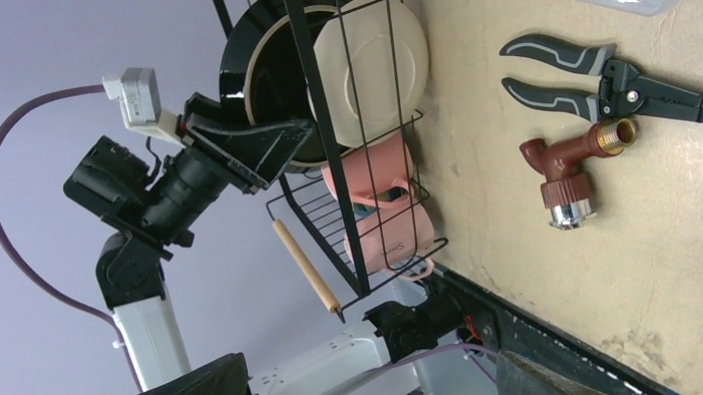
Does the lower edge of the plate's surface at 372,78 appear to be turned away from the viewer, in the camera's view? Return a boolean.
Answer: true
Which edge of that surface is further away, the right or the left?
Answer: right
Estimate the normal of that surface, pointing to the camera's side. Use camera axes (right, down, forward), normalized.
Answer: [0.52, 0.39, -0.76]
